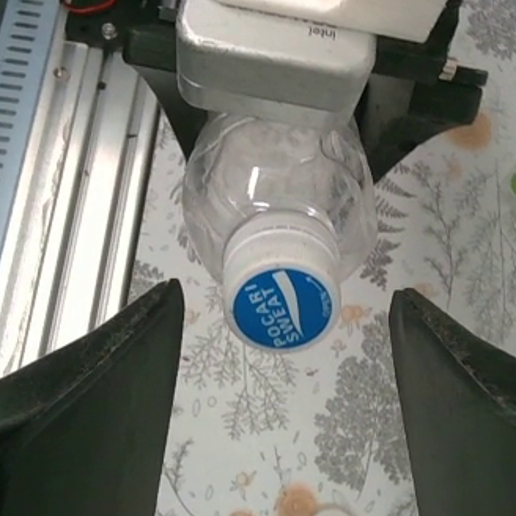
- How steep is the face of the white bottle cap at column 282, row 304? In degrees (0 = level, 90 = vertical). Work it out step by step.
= Normal (right, down, forward): (-0.02, 0.56, -0.83)
Up: (0.11, -0.23, -0.97)
Result: 48 degrees.
